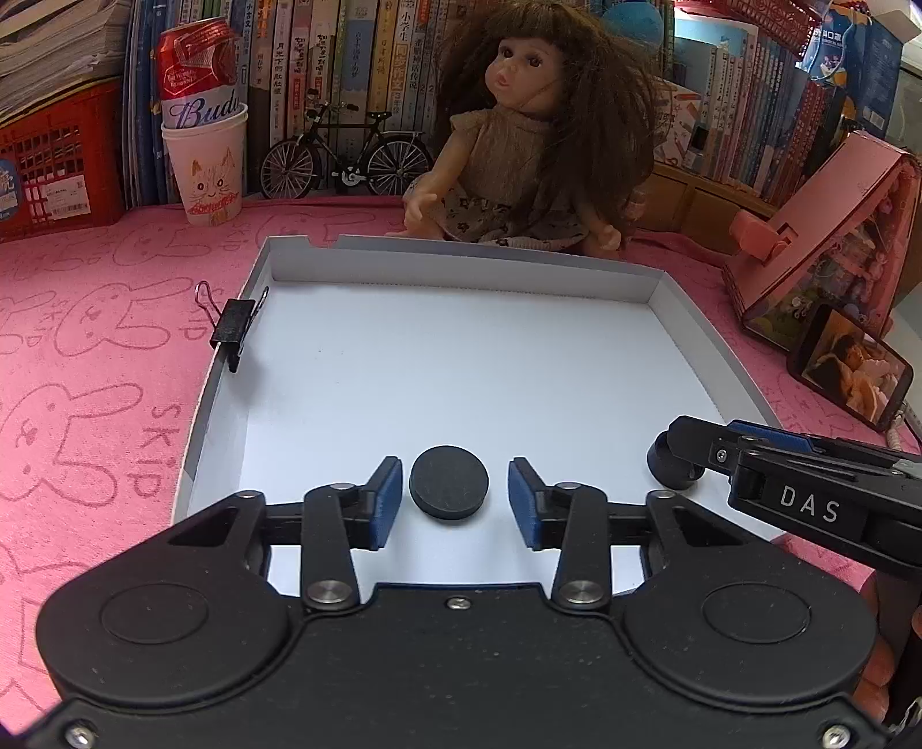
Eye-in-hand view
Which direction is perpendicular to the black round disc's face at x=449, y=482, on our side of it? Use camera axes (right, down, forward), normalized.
(0.22, -0.67, -0.71)
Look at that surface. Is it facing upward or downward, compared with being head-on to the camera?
upward
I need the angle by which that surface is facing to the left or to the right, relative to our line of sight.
to the right by 13°
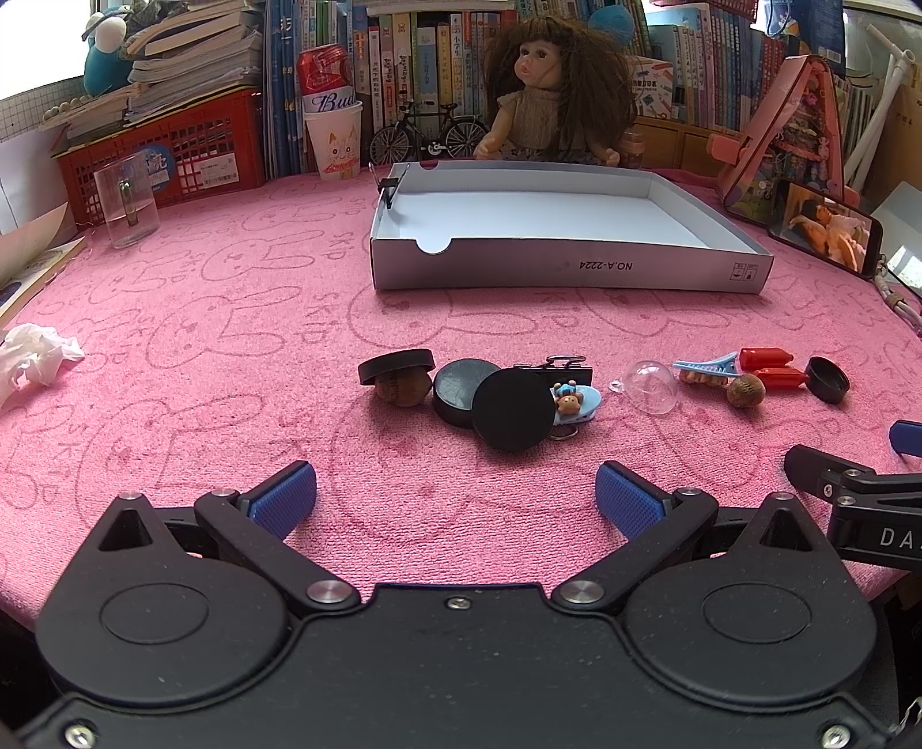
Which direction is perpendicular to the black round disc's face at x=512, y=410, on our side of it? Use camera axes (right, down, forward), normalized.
(0.06, -0.08, -1.00)
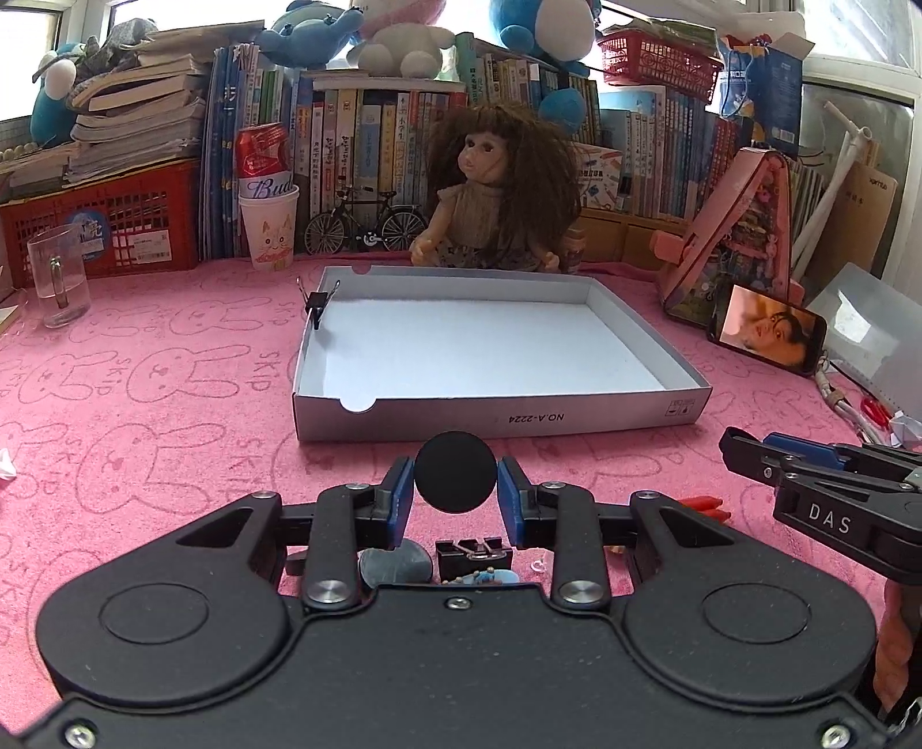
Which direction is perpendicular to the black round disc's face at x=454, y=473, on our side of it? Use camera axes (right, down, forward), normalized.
(0.04, -0.26, -0.96)
